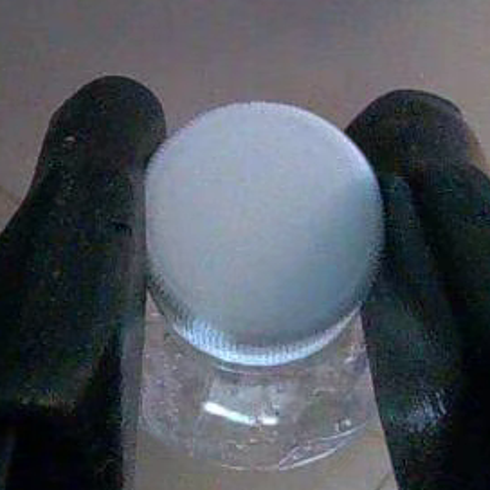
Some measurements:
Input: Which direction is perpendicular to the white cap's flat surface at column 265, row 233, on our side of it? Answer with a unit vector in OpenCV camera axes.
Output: x=0.01, y=-0.22, z=-0.98
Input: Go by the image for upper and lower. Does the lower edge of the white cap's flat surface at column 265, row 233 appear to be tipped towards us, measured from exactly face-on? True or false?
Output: true
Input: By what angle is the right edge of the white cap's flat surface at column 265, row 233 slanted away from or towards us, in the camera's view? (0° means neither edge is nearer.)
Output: away from us by 2°
